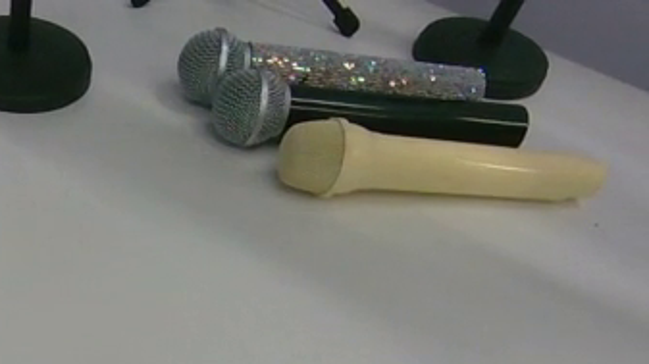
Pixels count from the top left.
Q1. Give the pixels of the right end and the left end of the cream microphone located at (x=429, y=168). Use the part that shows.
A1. (x=603, y=183) and (x=279, y=154)

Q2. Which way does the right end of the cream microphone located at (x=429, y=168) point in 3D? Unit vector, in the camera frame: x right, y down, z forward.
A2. [0.86, 0.12, 0.50]

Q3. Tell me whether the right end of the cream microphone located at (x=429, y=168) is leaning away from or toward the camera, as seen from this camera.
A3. away from the camera

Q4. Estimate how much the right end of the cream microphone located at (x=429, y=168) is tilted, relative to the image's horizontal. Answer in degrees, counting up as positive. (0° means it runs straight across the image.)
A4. -5

